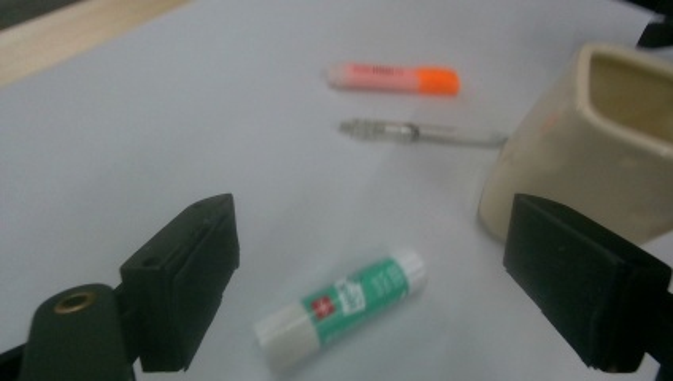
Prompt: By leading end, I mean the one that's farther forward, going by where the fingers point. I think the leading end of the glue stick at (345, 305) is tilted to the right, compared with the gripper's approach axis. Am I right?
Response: Yes.

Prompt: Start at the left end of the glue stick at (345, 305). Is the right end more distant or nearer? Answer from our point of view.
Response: More distant.

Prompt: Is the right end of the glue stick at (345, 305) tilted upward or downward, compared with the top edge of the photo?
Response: Up.

